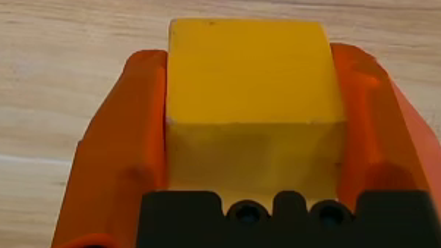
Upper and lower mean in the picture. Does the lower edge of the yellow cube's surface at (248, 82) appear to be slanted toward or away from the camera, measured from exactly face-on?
Toward
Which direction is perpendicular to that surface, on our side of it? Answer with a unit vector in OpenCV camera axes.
(0.03, -0.62, -0.78)
